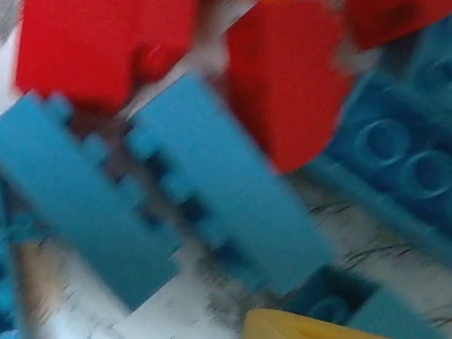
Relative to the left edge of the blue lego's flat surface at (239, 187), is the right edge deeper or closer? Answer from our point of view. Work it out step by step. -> Normal (right, down, forward): [0.26, 0.04, -0.96]
Result: Deeper
